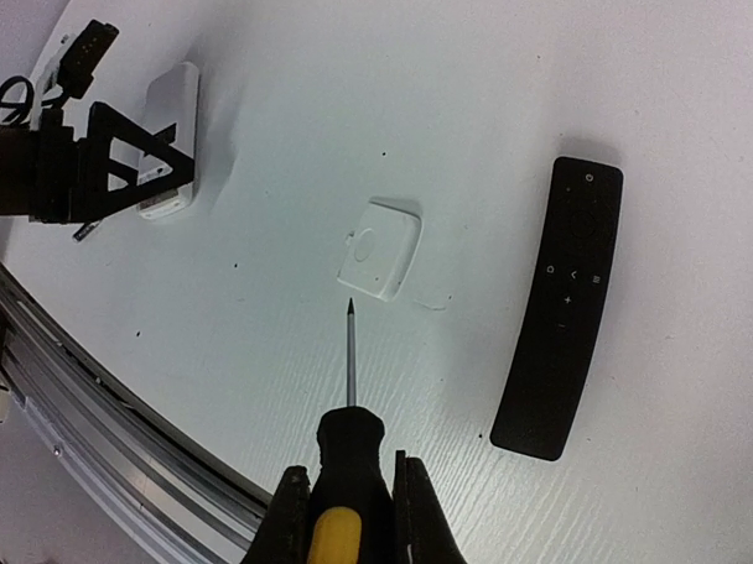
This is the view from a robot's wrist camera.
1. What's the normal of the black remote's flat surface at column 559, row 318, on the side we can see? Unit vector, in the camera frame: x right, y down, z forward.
(-0.38, -0.12, -0.92)
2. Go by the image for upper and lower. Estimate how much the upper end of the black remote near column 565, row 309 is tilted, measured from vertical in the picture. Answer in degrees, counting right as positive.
14
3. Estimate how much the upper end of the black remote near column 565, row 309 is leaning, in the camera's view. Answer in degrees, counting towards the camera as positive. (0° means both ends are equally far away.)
-4
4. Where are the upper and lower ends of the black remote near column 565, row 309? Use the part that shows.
column 592, row 161 and column 522, row 453
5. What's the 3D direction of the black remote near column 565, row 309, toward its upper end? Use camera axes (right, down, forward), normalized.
(0.26, -0.97, 0.01)
